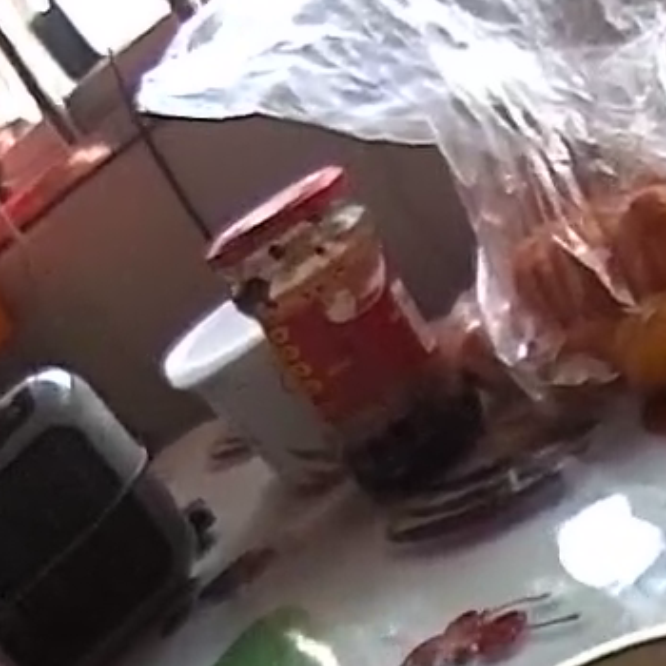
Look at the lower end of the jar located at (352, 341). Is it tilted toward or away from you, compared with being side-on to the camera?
Away.
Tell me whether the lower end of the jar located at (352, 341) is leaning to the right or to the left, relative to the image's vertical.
Right.
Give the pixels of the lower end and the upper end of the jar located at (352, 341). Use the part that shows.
(441, 481) and (267, 200)
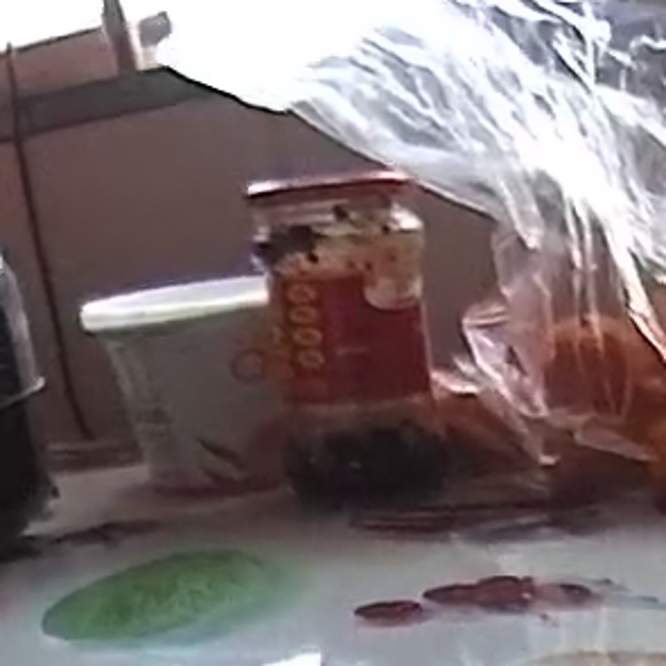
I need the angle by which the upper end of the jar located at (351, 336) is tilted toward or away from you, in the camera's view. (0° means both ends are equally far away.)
Toward by 7 degrees.
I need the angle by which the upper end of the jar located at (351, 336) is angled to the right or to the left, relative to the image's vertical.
Left by 6 degrees.
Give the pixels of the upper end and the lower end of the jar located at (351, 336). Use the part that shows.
(333, 174) and (367, 500)
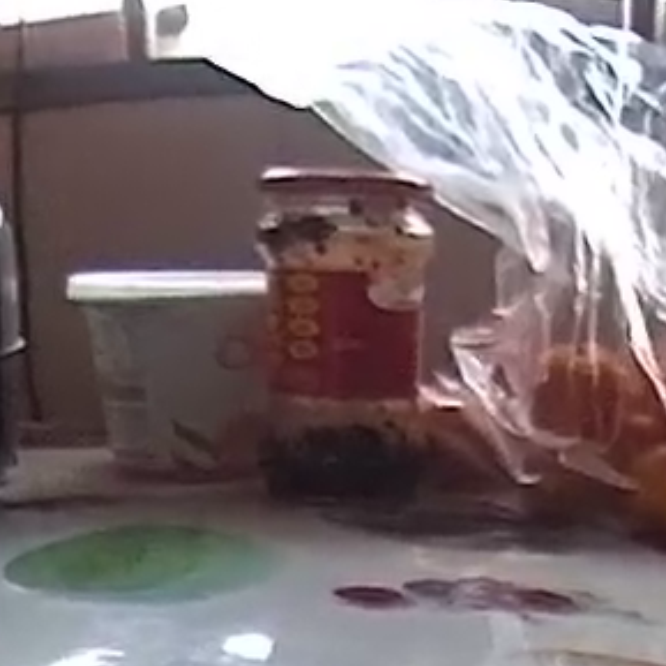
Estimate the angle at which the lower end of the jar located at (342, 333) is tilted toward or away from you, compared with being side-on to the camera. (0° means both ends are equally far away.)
Away by 4 degrees.
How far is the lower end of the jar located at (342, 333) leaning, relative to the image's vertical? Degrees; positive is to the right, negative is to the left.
-2
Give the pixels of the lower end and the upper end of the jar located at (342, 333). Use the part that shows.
(337, 498) and (346, 170)
